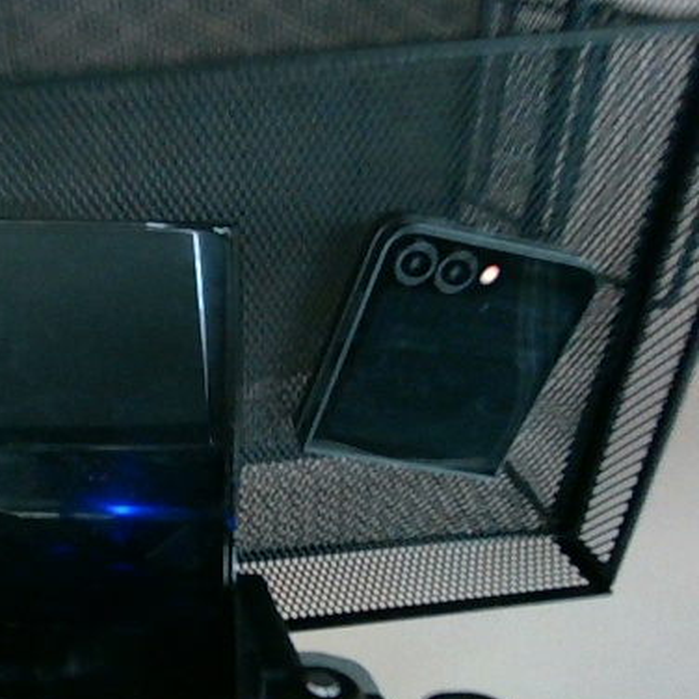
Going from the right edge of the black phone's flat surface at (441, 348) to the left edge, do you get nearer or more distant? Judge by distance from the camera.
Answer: Nearer
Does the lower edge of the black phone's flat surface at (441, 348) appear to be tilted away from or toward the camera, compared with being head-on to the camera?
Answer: Away
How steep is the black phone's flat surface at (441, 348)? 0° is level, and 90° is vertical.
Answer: 5 degrees
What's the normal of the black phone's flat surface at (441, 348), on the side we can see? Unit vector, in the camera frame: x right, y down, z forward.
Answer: (0.27, 0.43, -0.86)
